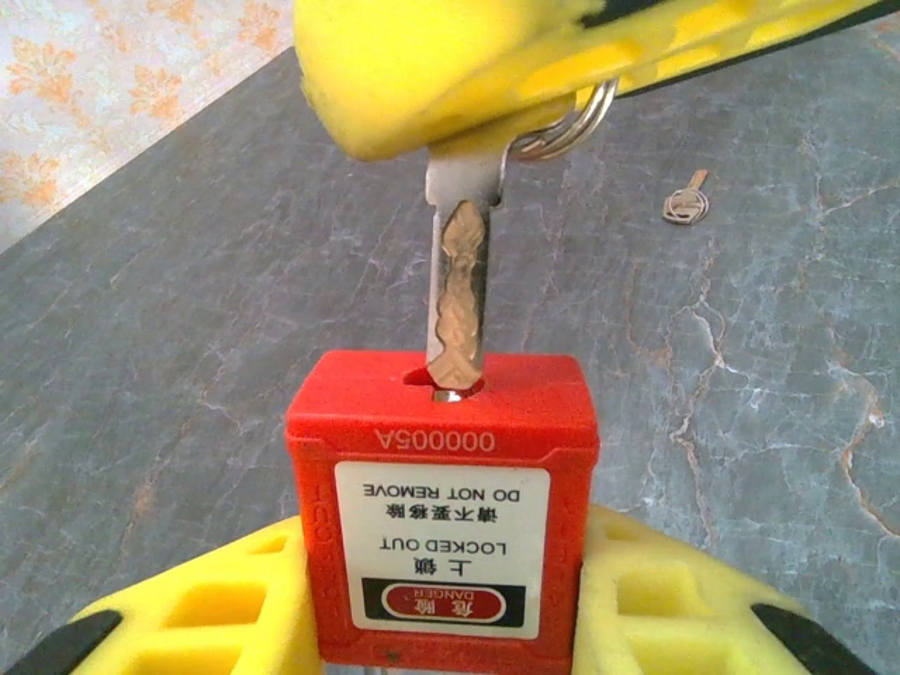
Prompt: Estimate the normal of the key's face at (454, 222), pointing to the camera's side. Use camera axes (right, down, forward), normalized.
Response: x=-0.21, y=0.26, z=-0.94

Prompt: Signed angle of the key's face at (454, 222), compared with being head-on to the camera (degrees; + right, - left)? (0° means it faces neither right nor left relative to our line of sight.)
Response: -12

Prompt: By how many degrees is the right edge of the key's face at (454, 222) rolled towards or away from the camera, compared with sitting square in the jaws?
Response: 12 degrees towards

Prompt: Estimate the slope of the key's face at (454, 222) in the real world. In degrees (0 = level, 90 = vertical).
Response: 52 degrees

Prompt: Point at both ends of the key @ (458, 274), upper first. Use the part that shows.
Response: (464, 143) and (453, 400)

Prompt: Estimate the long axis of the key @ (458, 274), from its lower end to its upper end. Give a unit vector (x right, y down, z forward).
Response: x=0.04, y=-0.96, z=-0.27

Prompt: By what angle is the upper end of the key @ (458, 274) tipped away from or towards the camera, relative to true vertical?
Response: 35 degrees away

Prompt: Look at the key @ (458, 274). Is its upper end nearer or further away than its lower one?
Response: nearer

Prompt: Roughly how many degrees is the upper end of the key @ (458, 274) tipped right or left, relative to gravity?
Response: 22 degrees right

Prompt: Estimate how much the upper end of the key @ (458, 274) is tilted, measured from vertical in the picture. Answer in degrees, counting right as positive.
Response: 3

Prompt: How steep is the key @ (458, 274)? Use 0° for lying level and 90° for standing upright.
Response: 51 degrees

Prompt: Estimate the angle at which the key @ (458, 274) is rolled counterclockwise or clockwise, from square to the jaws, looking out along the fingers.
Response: 4 degrees clockwise

